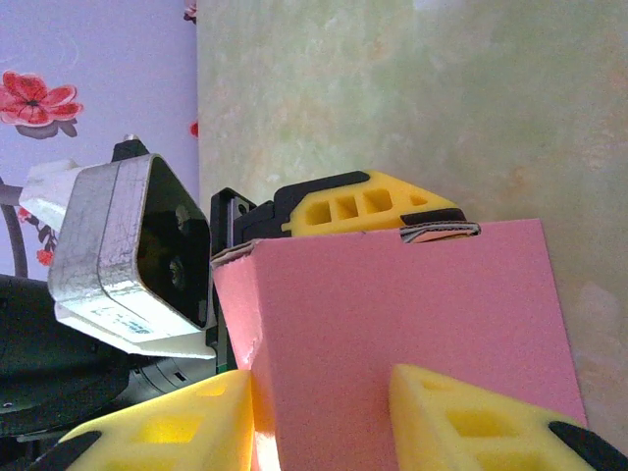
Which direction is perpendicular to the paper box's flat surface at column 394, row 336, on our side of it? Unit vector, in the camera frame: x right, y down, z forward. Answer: x=0.46, y=-0.23, z=-0.86
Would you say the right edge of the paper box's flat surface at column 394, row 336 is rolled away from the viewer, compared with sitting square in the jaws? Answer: Yes.
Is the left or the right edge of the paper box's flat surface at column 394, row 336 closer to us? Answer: The left edge.
